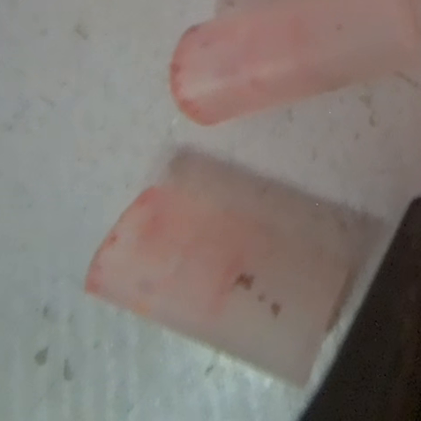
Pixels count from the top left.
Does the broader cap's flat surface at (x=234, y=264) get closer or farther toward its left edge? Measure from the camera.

Farther.

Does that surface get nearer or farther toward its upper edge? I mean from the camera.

Nearer.

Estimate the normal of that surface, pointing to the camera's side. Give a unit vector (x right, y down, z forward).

[-0.39, 0.37, -0.84]

